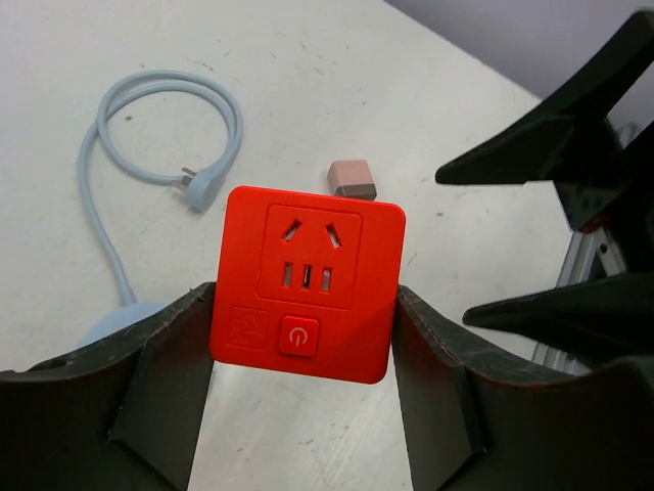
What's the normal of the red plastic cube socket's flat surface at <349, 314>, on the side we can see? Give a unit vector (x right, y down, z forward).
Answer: [-0.02, -0.06, -1.00]
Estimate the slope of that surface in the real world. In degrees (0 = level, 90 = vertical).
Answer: 25°
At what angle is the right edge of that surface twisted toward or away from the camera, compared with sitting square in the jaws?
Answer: toward by 1°
